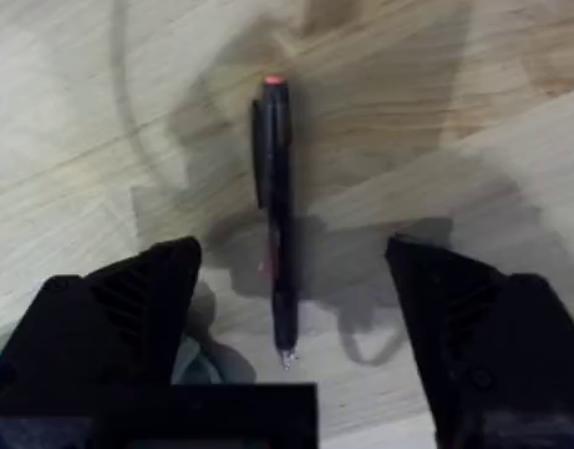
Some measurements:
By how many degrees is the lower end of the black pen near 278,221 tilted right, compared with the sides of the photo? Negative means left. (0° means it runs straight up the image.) 4
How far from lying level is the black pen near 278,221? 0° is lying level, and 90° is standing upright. 1 deg
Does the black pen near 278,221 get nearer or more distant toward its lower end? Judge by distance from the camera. more distant
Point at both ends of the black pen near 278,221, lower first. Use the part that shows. 289,368 and 266,75
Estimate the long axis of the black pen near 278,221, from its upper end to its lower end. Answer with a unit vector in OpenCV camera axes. x=0.06, y=0.89, z=0.45
